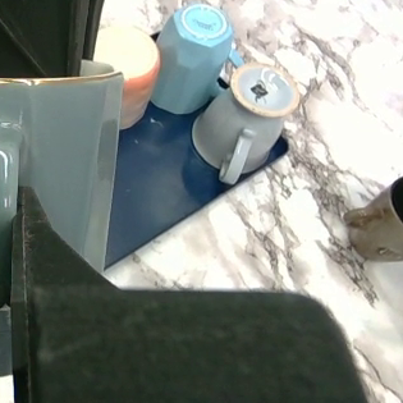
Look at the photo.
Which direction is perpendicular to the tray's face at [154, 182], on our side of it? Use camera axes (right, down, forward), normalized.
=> x=0.30, y=-0.43, z=-0.85
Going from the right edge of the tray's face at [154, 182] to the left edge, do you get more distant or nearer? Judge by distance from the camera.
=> Nearer.
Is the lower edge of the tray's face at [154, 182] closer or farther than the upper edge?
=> Closer.
